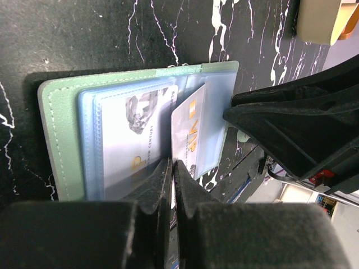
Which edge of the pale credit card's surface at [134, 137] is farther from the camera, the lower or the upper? Lower
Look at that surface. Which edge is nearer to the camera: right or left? Left
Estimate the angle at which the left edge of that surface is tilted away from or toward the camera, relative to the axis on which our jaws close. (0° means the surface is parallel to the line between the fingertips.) 51° toward
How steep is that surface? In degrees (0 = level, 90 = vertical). 2°
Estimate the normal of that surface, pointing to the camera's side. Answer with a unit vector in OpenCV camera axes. [0.78, 0.34, -0.52]
